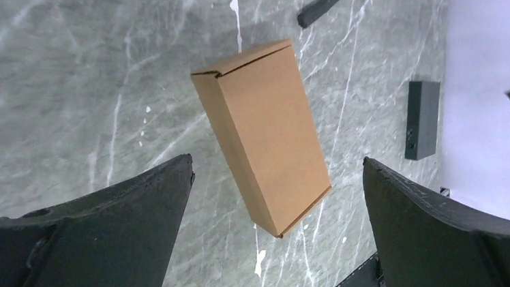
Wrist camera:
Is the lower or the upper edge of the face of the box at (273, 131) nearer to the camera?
Upper
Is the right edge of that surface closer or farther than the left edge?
Farther
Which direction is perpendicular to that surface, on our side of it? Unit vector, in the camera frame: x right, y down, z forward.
[0.59, 0.14, -0.79]
